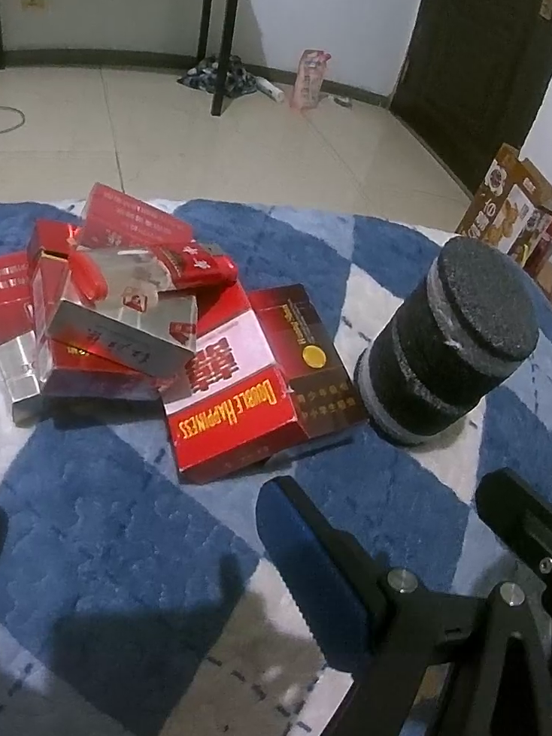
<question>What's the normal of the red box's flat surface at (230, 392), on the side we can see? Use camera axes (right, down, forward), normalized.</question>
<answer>[-0.18, -0.25, -0.95]</answer>
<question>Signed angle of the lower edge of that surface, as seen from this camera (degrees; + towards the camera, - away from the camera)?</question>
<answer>12</answer>
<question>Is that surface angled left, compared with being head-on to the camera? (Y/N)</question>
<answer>Y</answer>
